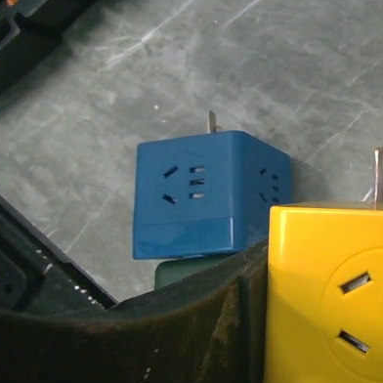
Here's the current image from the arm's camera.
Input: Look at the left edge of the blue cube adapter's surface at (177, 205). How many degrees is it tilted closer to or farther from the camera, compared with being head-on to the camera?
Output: farther by 38°
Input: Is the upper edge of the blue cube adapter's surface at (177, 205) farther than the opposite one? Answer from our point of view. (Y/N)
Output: Y
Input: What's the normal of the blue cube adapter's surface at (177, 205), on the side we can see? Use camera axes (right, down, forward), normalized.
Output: [-0.59, -0.15, -0.79]
